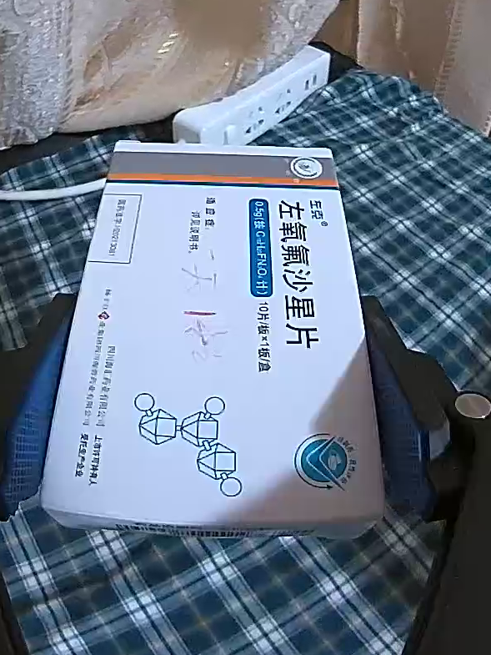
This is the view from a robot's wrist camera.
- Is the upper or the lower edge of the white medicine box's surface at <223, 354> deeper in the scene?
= the upper edge
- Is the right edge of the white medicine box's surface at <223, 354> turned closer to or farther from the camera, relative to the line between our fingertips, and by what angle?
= 0°
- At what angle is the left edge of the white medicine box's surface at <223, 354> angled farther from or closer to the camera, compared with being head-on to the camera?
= 2° closer to the camera
